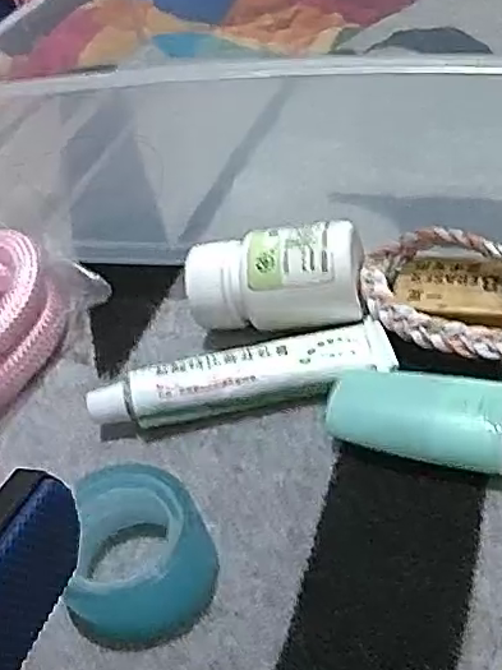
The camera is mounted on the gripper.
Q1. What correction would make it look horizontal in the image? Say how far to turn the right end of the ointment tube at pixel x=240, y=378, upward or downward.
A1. Turn it 14 degrees down.

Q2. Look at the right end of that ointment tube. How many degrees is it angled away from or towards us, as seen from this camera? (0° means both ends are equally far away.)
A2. 2 degrees towards.

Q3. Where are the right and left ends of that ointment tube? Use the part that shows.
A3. x=393, y=341 and x=88, y=414

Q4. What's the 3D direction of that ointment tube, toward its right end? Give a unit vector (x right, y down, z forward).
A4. x=0.97, y=-0.24, z=-0.01

